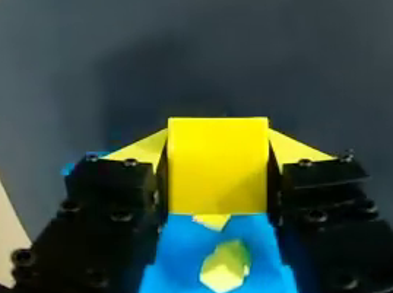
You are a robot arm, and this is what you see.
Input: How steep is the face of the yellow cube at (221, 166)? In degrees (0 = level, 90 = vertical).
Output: 19°
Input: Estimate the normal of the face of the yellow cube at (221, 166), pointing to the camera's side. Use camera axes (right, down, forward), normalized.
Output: [-0.08, 0.02, -1.00]
